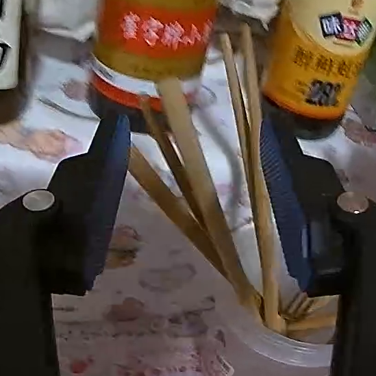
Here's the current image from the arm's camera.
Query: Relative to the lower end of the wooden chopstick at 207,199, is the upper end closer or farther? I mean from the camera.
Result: closer
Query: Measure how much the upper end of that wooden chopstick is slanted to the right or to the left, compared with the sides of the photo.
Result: left by 20 degrees
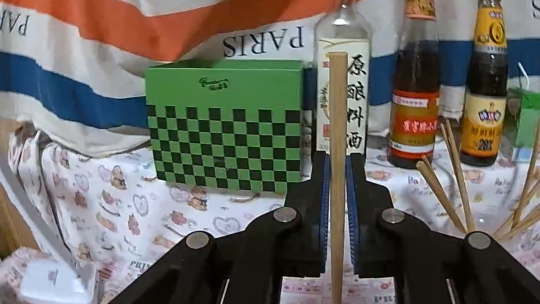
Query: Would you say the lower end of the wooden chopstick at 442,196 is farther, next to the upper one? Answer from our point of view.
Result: yes
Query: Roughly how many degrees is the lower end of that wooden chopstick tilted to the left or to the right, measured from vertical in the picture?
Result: right by 31 degrees
